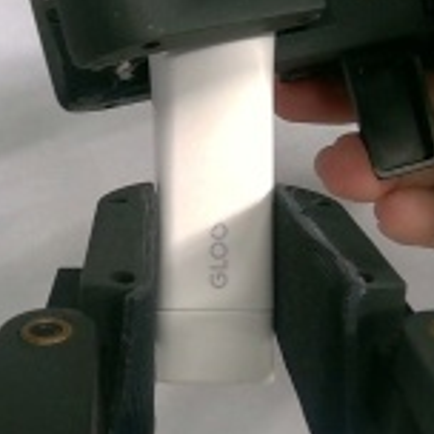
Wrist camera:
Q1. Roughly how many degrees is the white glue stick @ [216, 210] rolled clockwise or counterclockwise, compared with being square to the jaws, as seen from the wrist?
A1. 1° CCW

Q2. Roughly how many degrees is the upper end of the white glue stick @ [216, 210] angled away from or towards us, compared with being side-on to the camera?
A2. 2° towards

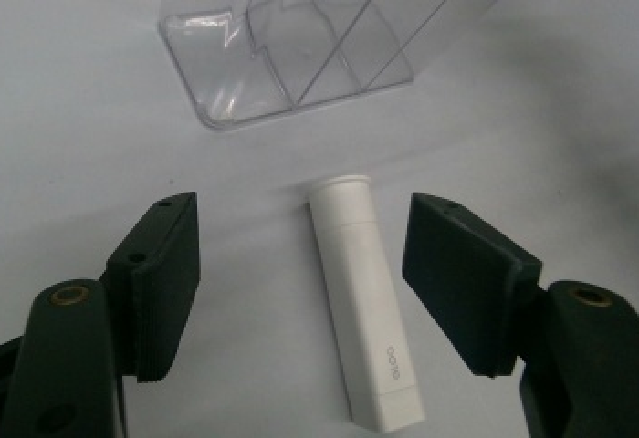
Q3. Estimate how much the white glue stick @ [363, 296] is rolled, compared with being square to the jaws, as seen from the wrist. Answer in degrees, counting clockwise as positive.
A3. -12

